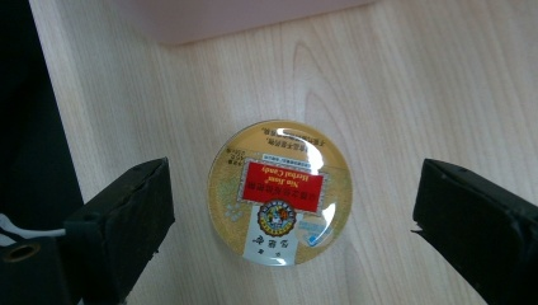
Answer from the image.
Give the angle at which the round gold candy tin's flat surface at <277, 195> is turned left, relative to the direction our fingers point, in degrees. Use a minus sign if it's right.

-4

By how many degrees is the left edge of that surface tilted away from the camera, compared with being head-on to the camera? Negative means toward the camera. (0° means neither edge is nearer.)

-6

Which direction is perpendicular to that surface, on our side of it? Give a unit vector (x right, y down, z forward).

[0.08, -0.02, -1.00]

